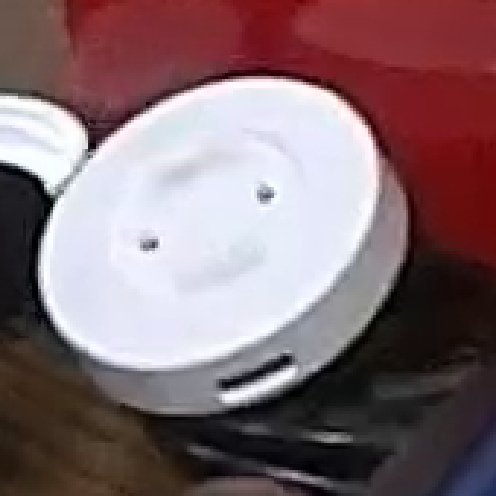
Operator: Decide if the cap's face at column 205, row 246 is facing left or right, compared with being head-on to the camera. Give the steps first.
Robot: Normal (right, down, forward): [-0.36, -0.62, -0.70]
Result: left
